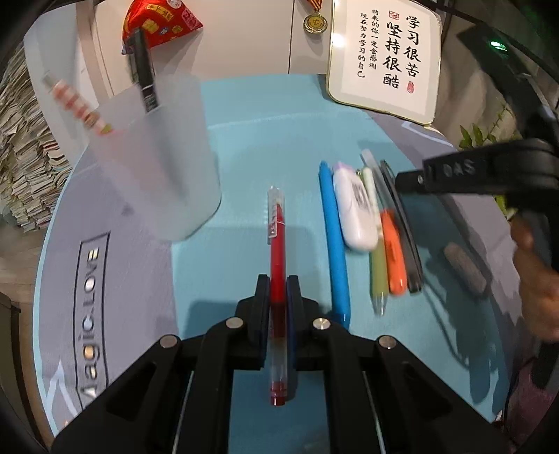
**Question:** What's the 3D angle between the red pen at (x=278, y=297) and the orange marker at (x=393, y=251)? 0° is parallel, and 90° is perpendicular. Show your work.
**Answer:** Ends: lower (x=280, y=405); upper (x=276, y=186)
Axis, upper to lower (right, down, forward): (0.02, 0.84, -0.54)
Other ends: upper (x=384, y=208); lower (x=399, y=295)
Other axis, lower to upper: (0.09, -0.83, 0.55)
Result: 6°

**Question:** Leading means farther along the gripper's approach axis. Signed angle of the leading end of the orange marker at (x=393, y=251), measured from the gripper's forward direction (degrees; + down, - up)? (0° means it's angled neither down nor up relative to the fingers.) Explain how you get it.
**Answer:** Ends: upper (x=384, y=208); lower (x=399, y=295)
Axis, lower to upper (right, down, forward): (0.09, -0.83, 0.55)
Fingers: (-0.01, -0.26, 0.97)
Result: -42

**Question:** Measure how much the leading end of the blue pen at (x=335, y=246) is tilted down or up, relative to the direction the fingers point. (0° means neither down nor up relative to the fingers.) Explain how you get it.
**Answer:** Ends: upper (x=322, y=161); lower (x=342, y=330)
Axis, lower to upper (right, down, forward): (0.00, -0.87, 0.50)
Fingers: (-0.01, -0.26, 0.97)
Result: Up by 45°

